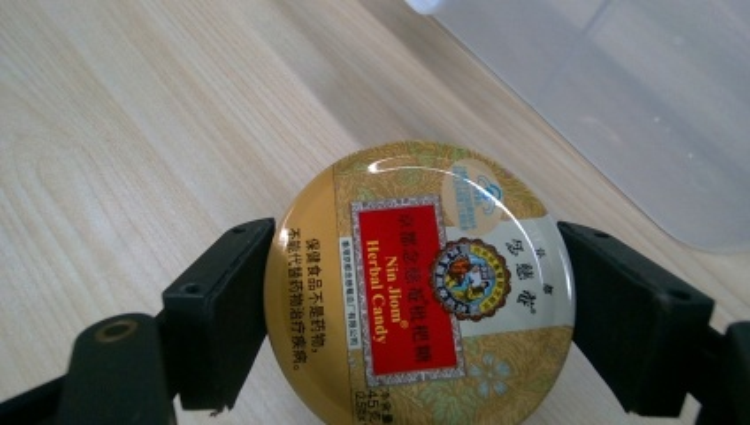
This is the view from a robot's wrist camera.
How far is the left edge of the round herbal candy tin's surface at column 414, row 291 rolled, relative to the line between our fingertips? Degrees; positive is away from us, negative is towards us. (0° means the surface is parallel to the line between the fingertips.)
1
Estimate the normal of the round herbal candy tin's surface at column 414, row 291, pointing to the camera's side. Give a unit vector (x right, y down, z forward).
(-0.01, -0.18, -0.98)
